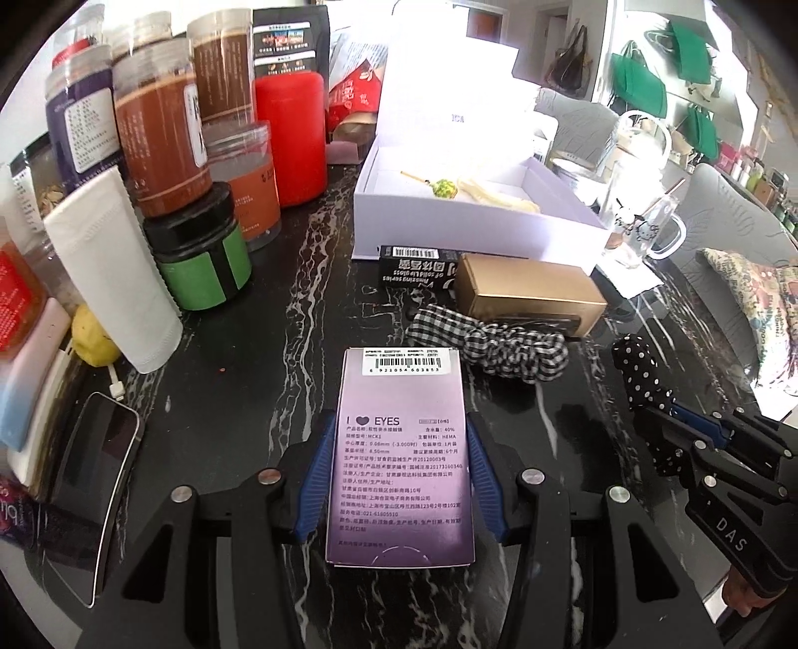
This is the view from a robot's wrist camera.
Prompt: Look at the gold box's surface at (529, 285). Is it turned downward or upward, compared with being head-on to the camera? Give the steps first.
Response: Normal (right, down, forward): (0.06, -0.67, -0.74)
Result: Up.

